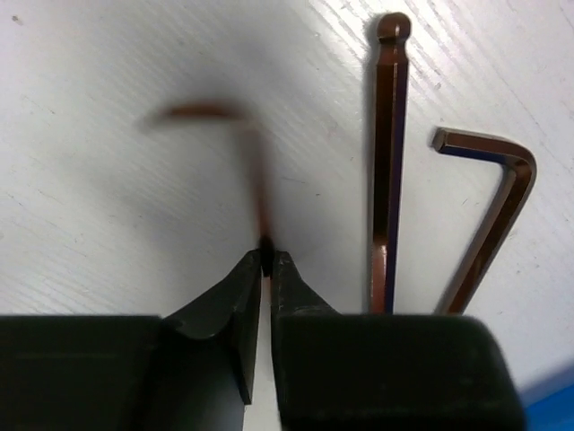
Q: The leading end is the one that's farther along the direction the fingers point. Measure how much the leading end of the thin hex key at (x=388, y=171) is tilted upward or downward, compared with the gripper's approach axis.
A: upward by 71 deg
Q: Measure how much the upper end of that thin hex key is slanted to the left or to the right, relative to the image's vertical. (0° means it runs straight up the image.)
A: to the right by 3 deg
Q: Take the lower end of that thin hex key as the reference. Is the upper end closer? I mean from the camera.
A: yes
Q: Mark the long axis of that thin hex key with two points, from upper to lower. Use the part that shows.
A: (x=395, y=13) and (x=380, y=312)
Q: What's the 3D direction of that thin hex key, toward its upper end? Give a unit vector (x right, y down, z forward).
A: [-0.10, -0.85, -0.51]
